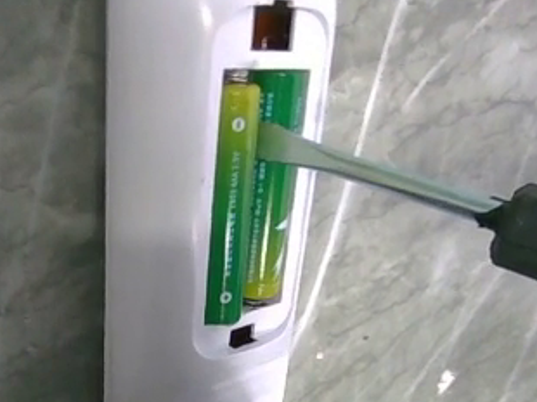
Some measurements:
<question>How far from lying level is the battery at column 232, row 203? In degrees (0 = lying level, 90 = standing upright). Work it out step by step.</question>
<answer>Ends: upper column 243, row 71; lower column 221, row 326
Axis, lower to upper (right, down, forward): x=0.10, y=-0.97, z=-0.23
Up: x=0.64, y=0.23, z=-0.73
Result: 0 deg</answer>
